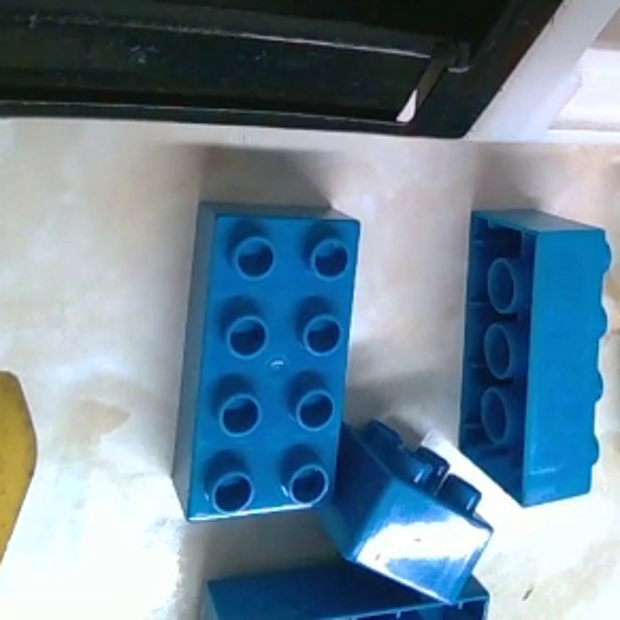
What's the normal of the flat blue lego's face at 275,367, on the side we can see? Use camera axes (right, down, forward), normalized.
[0.30, 0.23, -0.93]
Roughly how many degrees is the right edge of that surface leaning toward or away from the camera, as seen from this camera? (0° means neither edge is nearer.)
16° away from the camera
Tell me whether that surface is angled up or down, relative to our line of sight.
Down
